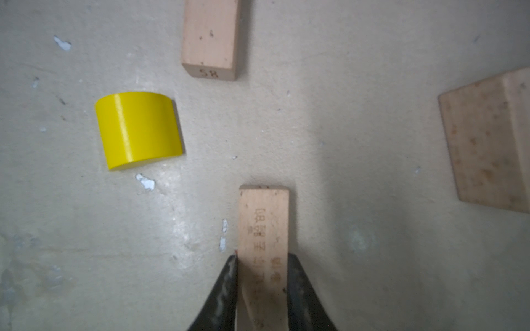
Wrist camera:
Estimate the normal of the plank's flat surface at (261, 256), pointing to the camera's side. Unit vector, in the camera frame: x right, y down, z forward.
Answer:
x=0.03, y=-0.02, z=-1.00
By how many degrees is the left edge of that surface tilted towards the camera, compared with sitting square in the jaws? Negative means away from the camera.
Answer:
0
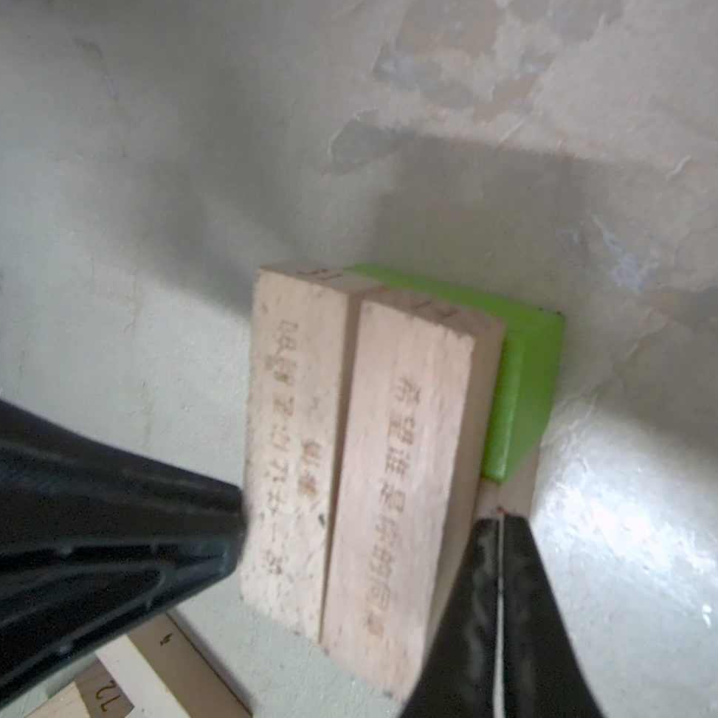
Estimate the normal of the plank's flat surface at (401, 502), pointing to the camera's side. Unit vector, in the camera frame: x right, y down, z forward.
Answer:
x=-0.61, y=0.24, z=-0.76
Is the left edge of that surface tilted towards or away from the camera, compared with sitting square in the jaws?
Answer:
Away
